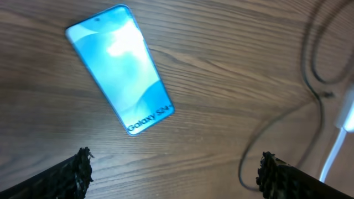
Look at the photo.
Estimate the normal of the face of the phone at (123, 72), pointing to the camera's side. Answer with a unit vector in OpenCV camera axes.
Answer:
[0.38, 0.27, -0.89]
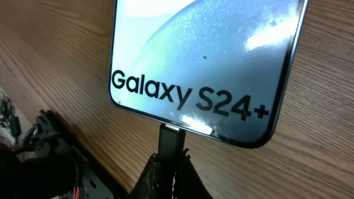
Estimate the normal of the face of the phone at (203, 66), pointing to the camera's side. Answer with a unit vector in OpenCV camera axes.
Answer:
[-0.36, 0.09, -0.93]
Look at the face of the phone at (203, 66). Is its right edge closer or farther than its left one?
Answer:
Closer.
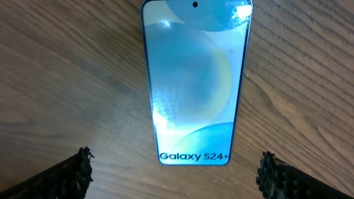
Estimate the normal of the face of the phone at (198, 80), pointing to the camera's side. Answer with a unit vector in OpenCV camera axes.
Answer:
[-0.05, 0.46, -0.88]
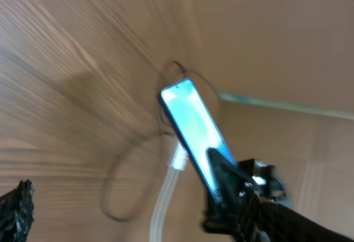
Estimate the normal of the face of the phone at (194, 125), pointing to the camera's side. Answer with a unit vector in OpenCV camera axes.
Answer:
[0.66, -0.24, -0.71]
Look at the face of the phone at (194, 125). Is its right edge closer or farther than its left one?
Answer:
Farther.
